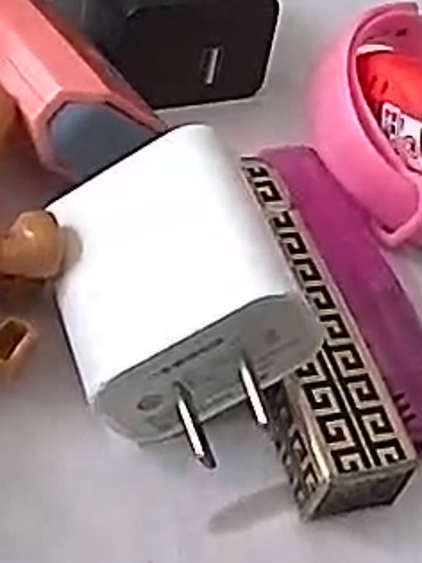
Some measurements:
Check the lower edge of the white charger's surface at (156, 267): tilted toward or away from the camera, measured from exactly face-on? Toward the camera
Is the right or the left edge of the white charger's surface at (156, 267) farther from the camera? The left edge
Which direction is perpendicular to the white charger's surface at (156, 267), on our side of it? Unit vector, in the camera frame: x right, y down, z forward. [-0.36, -0.45, -0.82]
